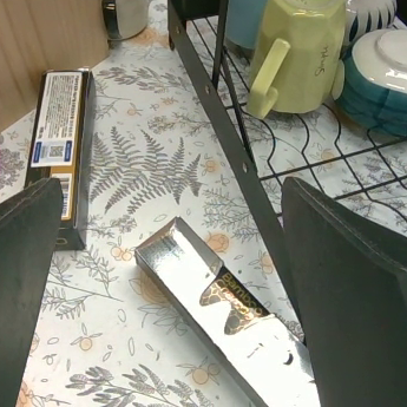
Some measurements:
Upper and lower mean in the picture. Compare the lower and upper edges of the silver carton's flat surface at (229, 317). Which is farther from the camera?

Upper

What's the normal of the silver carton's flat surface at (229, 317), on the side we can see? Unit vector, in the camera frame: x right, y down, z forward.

x=0.04, y=-0.50, z=-0.86

